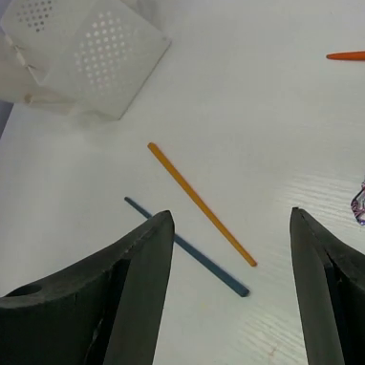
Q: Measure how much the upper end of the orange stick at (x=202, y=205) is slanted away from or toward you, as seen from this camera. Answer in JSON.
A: {"direction": "away", "degrees": 37}
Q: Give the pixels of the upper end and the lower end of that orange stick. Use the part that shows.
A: (x=149, y=143) and (x=255, y=266)
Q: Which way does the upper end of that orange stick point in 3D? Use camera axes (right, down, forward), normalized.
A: x=-0.50, y=-0.59, z=0.64
